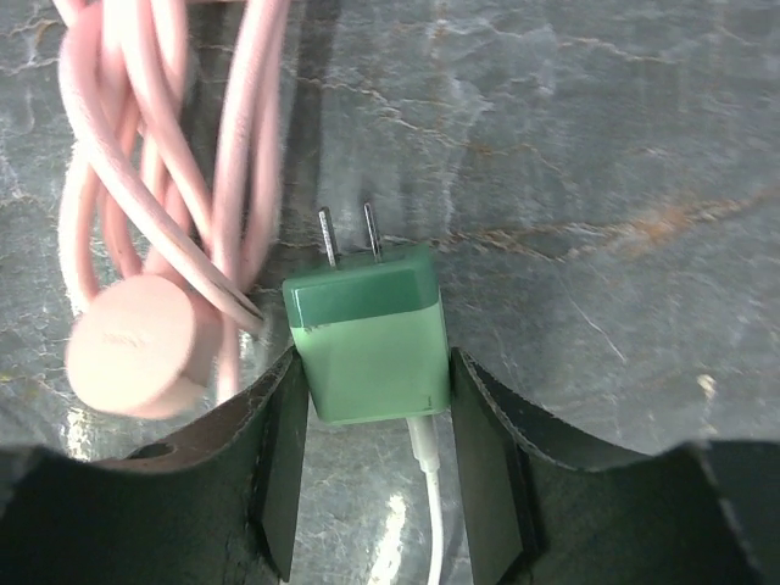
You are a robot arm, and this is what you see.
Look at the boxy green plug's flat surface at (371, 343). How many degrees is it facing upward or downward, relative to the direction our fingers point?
31° up
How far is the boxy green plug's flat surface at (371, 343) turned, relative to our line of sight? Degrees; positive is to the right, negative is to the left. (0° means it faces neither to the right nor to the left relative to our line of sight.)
-7
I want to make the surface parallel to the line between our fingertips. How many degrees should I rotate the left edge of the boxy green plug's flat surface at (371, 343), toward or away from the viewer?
turn it 5° toward the viewer
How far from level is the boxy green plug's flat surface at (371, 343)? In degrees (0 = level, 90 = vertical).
2°
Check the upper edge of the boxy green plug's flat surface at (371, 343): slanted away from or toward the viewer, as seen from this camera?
toward
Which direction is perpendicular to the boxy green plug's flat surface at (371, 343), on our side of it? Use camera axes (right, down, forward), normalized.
x=-0.08, y=0.31, z=-0.95
